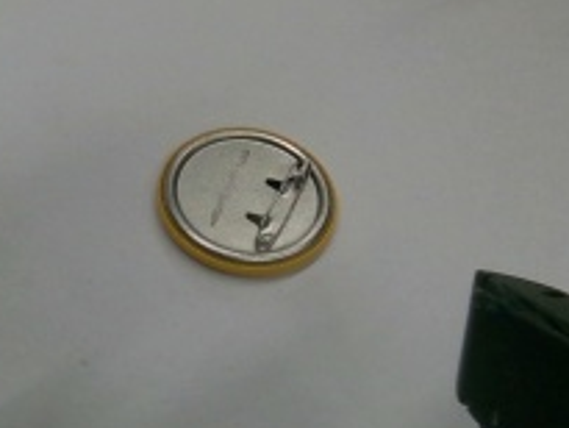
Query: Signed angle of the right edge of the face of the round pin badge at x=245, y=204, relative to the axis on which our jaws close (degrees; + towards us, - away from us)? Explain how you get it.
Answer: Normal (right, down, forward): x=0.21, y=-0.59, z=-0.78
Line between the fingertips: x=0.98, y=0.01, z=0.22
Result: -2
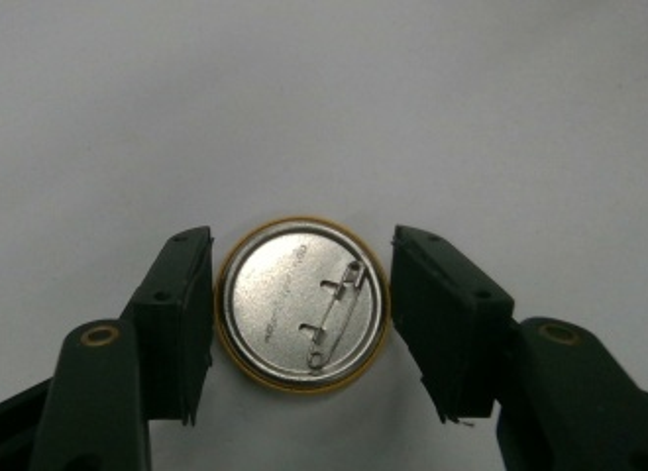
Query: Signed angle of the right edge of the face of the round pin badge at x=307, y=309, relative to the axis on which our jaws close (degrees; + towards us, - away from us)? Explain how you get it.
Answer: Normal (right, down, forward): x=0.16, y=-0.33, z=-0.93
Line between the fingertips: x=0.99, y=0.00, z=0.15
Result: -1
